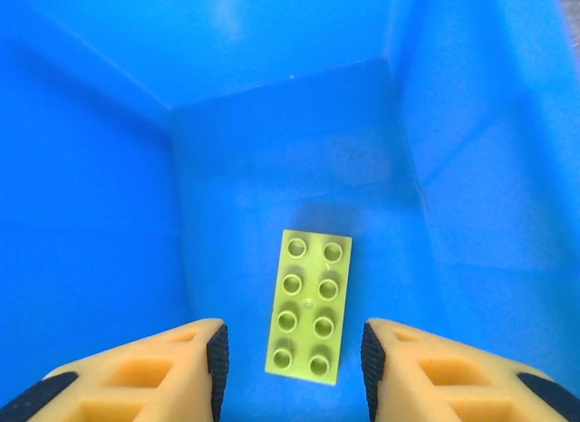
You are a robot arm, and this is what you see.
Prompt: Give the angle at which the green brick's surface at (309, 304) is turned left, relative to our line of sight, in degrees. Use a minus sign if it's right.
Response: 3

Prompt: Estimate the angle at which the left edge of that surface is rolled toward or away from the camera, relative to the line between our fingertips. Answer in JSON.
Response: {"direction": "away", "degrees": 6}

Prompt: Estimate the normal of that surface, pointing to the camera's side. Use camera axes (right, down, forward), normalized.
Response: [-0.11, -0.10, -0.99]

